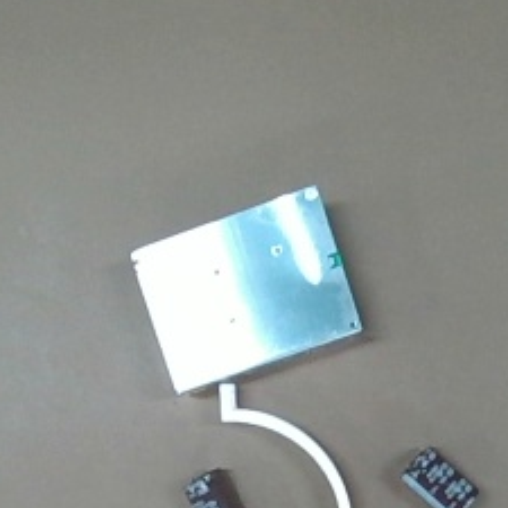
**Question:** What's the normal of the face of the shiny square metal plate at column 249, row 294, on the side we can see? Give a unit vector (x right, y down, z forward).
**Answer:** [-0.10, -0.17, -0.98]

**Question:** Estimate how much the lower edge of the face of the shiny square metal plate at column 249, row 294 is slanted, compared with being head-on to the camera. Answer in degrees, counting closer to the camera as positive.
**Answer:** 7

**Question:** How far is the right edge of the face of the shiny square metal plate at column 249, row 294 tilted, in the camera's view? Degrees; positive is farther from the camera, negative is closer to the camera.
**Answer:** -6

